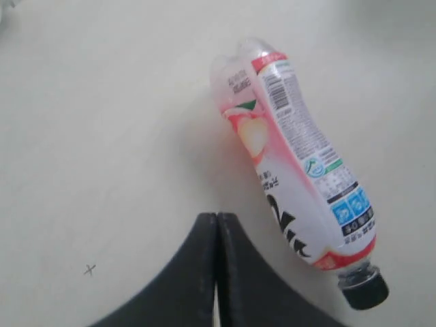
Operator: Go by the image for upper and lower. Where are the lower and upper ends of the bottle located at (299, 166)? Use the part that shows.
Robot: (373, 306) and (236, 44)
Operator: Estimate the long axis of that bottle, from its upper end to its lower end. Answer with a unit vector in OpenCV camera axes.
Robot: x=0.44, y=0.90, z=-0.08
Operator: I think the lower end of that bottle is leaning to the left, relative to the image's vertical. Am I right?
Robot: No.
